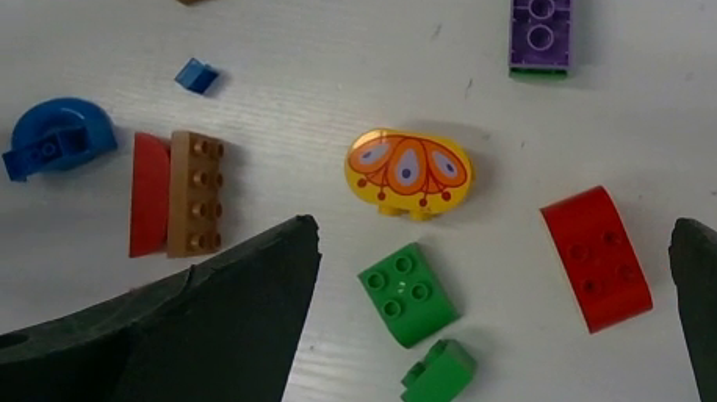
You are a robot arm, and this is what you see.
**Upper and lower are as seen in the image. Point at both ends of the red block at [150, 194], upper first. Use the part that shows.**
[153, 134] and [147, 256]

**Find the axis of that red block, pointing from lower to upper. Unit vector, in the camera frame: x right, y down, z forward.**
[0.01, -1.00, 0.01]

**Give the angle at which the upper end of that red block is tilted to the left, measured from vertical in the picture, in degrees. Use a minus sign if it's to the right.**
-3

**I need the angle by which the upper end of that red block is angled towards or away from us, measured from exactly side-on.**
1 deg away from us

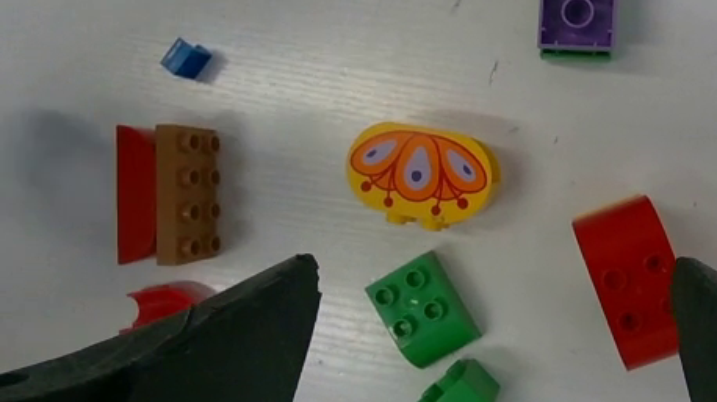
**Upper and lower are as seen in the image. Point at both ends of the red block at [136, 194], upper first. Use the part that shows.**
[134, 126] and [138, 262]

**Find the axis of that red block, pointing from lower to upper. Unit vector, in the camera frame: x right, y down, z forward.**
[-0.02, -1.00, -0.03]

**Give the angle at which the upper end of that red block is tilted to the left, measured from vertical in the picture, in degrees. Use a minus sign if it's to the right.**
2

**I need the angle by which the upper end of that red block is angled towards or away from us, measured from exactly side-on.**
1 deg towards us

